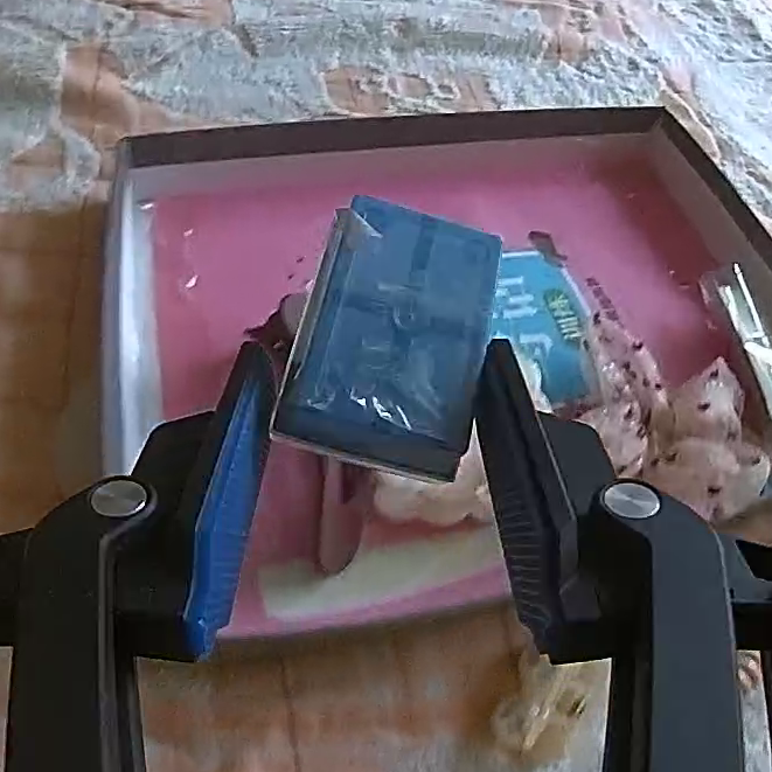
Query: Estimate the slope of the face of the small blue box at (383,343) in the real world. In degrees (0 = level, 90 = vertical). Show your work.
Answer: Normal (right, down, forward): (0.13, -0.37, -0.92)
Up: (0.13, -0.52, -0.84)
Result: 10 degrees
